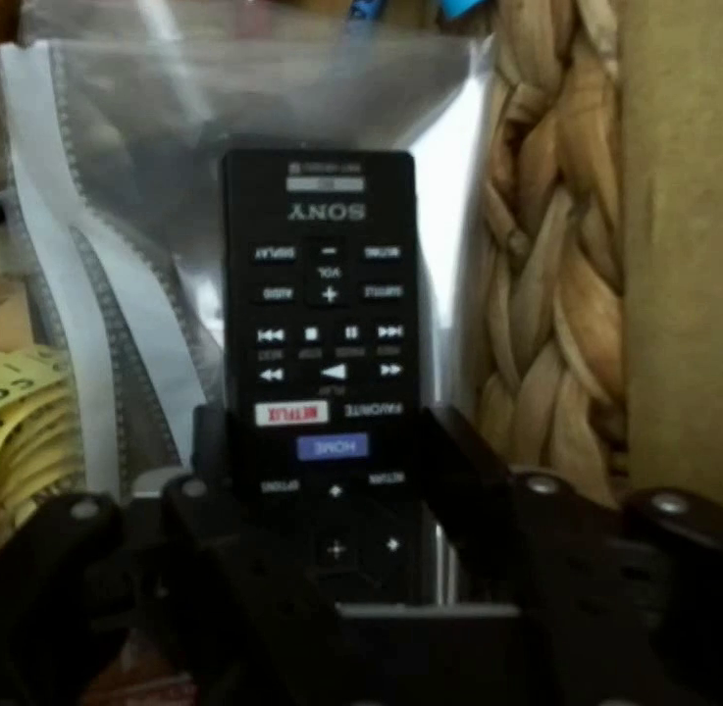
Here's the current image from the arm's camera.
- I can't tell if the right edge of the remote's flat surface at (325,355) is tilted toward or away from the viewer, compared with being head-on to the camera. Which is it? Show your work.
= Normal (right, down, forward): (0.42, -0.03, -0.91)
Result: away
